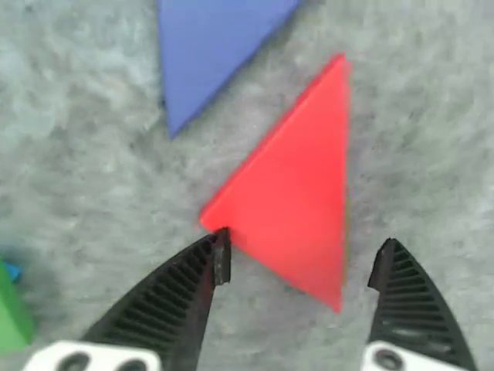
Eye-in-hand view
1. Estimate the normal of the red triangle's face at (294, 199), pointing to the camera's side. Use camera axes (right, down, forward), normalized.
[0.07, 0.43, -0.90]
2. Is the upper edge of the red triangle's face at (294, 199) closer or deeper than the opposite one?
closer
